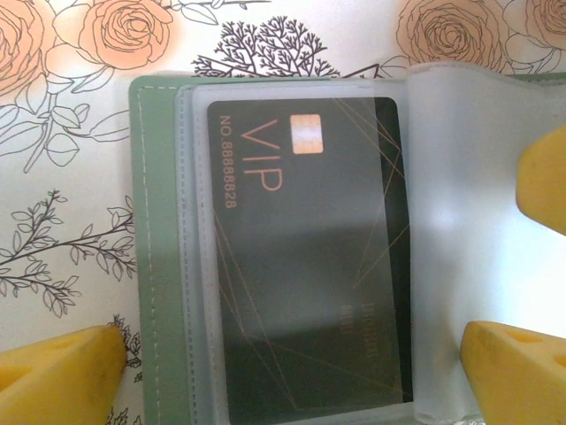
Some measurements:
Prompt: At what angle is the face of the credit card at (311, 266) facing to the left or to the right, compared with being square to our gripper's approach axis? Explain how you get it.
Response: Normal (right, down, forward): (0.09, -0.07, -0.99)
Fingers: (0.01, -0.43, 0.90)
Result: Right by 8°

